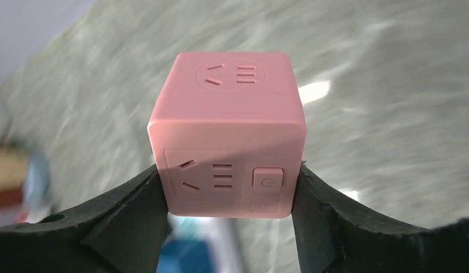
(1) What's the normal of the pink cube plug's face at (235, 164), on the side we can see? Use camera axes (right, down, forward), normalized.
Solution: (-0.05, 0.61, -0.79)
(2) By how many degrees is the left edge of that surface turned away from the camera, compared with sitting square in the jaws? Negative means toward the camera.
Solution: 2
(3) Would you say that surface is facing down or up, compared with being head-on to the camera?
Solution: down
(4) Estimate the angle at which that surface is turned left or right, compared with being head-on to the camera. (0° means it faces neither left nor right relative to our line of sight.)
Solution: left by 4 degrees
